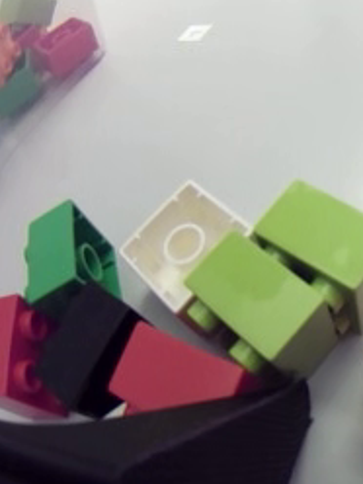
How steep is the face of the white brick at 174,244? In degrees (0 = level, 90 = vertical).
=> 2 degrees
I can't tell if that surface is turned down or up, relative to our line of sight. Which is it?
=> Up
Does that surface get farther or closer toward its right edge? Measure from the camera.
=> Closer
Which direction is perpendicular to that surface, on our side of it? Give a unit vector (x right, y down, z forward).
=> [-0.37, -0.54, -0.76]
